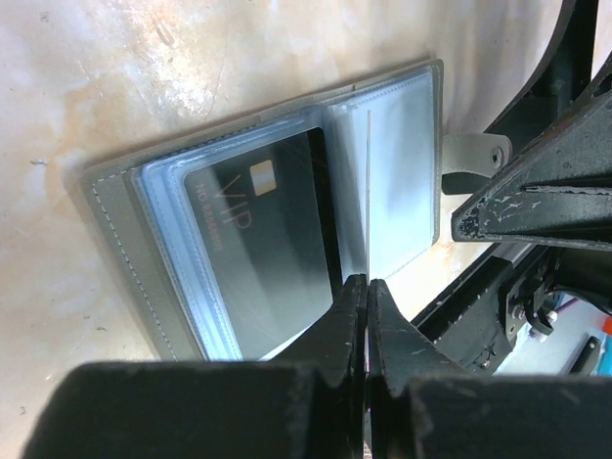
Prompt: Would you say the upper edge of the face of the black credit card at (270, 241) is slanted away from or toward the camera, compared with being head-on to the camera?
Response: Toward.

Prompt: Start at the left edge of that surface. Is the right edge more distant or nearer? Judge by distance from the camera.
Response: More distant.

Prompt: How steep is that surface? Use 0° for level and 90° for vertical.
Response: 1 degree.

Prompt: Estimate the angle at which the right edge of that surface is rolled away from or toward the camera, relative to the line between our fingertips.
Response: 45 degrees away.

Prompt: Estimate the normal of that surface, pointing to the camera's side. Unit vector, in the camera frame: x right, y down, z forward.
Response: (0.61, 0.30, -0.73)

